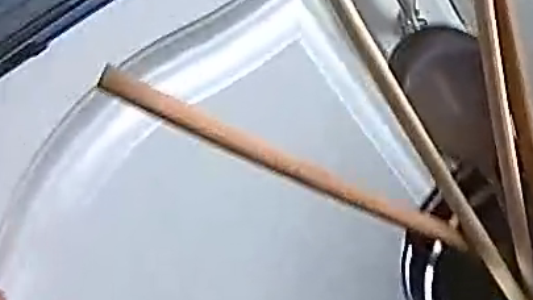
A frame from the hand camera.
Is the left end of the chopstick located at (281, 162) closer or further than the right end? closer
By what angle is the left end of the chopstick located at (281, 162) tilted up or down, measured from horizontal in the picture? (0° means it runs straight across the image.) 25° up
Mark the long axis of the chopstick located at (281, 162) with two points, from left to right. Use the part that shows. (100, 75) and (466, 243)
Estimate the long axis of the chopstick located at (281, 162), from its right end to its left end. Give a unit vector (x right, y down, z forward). [-0.90, -0.40, -0.19]
